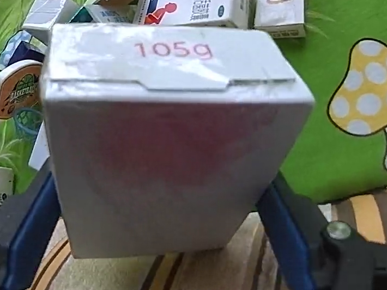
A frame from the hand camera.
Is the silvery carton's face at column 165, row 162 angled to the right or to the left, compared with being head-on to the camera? Right.
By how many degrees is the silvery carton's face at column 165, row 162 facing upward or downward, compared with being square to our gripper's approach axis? Down by 21 degrees.
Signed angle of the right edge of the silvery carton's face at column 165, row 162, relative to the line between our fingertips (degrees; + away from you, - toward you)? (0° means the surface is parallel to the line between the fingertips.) 7
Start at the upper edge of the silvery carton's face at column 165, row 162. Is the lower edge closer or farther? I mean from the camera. Farther.
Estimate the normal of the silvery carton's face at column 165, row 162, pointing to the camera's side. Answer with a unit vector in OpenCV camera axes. x=0.19, y=0.74, z=-0.65
